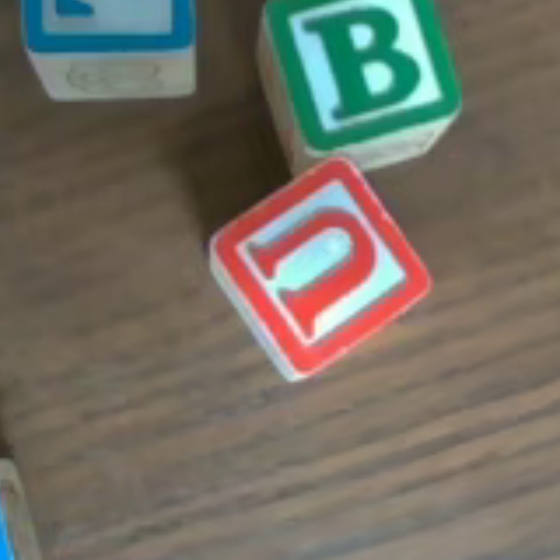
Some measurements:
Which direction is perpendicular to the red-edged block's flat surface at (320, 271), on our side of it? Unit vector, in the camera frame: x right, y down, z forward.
[0.07, -0.11, -0.99]
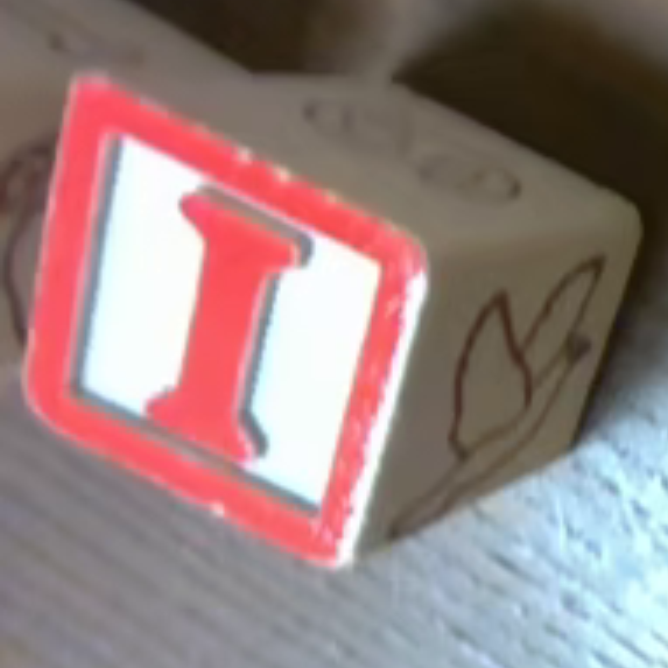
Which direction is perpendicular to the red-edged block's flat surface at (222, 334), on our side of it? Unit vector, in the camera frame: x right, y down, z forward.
[-0.64, 0.19, -0.74]
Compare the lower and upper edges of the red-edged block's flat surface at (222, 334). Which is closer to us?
the upper edge
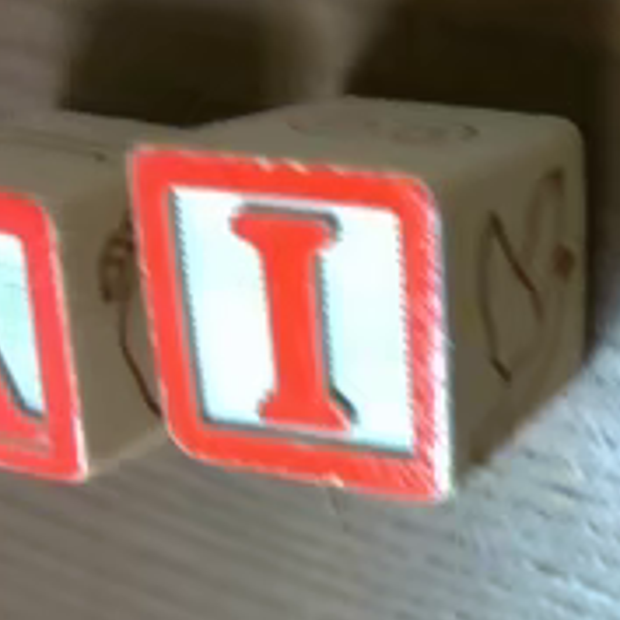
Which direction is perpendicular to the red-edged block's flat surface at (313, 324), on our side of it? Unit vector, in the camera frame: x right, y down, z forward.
[-0.56, 0.28, -0.78]
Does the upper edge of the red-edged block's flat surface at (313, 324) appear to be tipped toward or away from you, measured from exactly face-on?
toward me
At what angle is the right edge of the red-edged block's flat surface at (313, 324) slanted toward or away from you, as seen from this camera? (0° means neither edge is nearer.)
toward me by 36 deg
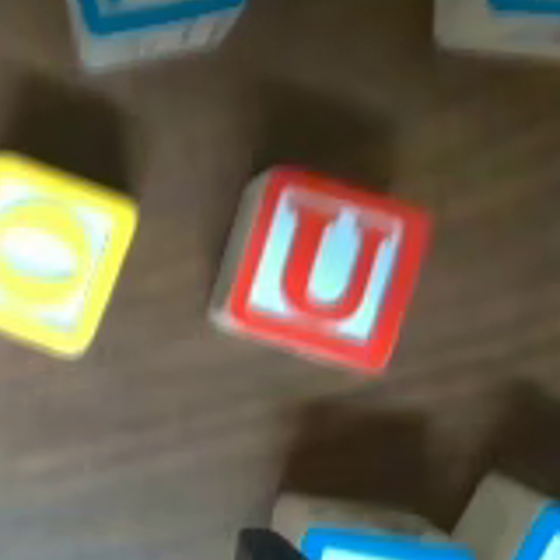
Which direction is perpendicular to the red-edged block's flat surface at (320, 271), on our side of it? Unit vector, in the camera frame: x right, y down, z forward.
[0.16, -0.01, -0.99]
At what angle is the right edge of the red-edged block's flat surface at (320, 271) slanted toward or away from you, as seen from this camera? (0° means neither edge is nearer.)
away from me by 11 deg
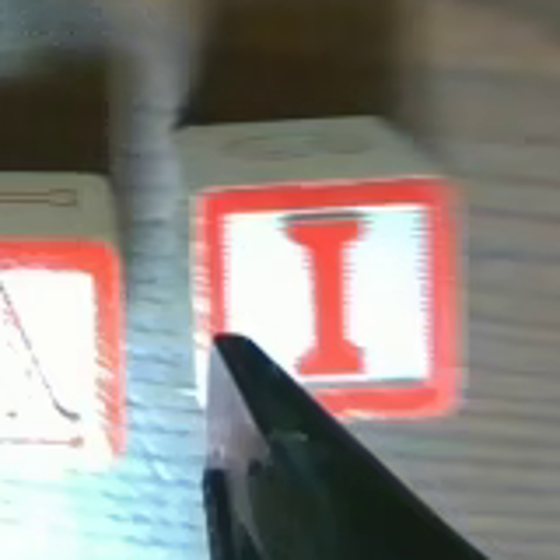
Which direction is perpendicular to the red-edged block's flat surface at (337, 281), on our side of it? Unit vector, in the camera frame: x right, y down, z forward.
[0.20, 0.32, -0.93]
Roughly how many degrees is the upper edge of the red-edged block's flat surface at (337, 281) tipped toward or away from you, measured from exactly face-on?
toward me by 19 deg
